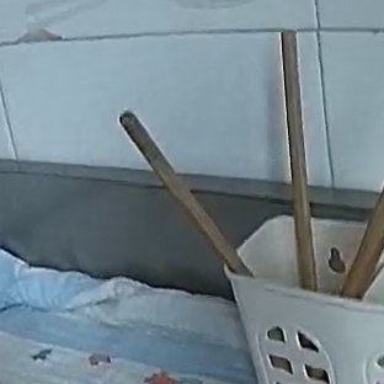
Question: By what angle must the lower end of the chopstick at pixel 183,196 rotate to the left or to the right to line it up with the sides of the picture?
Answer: turn it to the left by 37°

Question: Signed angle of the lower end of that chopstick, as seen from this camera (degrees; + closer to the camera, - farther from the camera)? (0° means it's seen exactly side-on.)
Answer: -29

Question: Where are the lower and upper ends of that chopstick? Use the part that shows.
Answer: 246,279 and 122,113

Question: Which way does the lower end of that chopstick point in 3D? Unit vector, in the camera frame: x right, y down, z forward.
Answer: x=0.53, y=0.70, z=0.48

